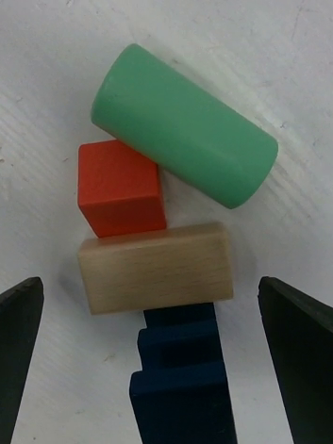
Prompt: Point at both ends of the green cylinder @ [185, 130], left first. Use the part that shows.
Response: [108, 72] and [259, 186]

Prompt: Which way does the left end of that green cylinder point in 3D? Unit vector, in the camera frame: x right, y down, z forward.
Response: x=-0.81, y=-0.57, z=-0.16

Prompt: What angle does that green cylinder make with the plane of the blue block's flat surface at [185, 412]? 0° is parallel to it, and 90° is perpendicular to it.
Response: 2 deg.

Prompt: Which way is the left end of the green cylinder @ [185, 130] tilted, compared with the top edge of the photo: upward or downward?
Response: Upward.

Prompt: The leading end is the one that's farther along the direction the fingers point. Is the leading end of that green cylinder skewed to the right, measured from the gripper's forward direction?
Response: No.

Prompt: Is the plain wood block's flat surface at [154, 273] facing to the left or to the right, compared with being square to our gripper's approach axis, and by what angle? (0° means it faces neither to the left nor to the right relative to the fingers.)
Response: 3 deg to the left.

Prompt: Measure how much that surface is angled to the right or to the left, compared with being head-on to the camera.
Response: 3 deg to the left.

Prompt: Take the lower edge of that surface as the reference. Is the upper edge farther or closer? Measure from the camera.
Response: Closer.

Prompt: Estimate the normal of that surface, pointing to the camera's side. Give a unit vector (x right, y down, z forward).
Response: x=-0.02, y=0.26, z=-0.96

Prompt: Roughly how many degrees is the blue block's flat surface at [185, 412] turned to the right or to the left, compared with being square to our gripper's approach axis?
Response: 3 deg to the left.

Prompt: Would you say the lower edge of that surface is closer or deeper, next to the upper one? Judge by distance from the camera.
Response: Deeper.

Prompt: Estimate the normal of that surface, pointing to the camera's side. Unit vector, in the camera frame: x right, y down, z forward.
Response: x=-0.02, y=0.24, z=-0.97

